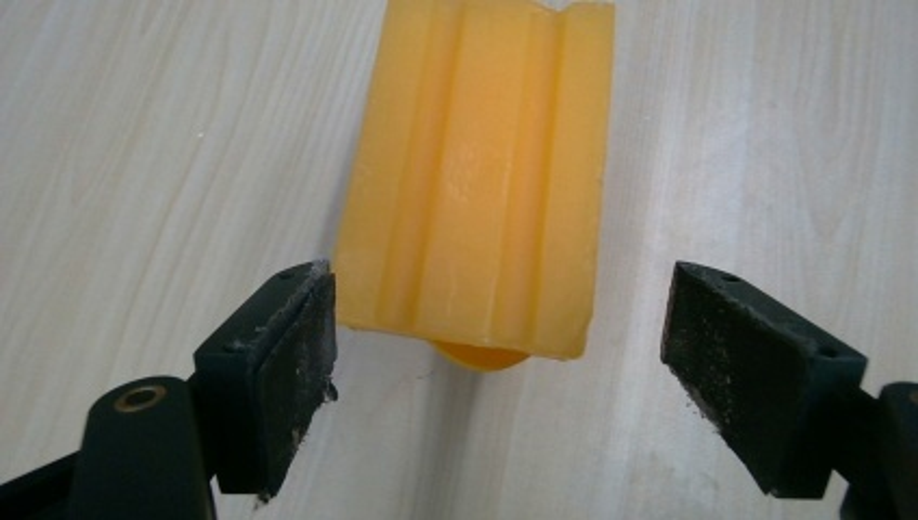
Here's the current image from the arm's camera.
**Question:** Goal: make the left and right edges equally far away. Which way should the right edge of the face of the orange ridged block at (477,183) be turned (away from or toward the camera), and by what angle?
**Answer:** Turn it 1 deg away from the camera.

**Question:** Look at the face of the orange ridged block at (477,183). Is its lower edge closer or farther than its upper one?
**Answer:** Closer.

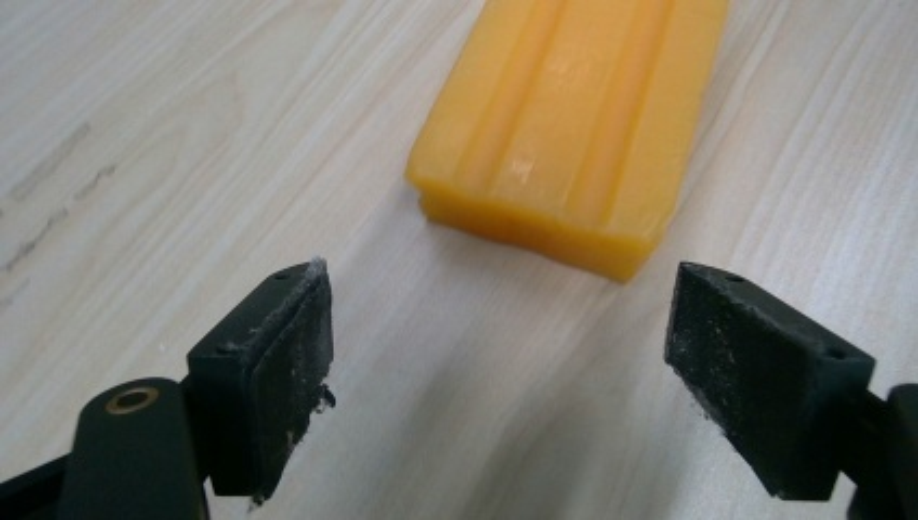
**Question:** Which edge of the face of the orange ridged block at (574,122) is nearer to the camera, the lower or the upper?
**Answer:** The lower edge.

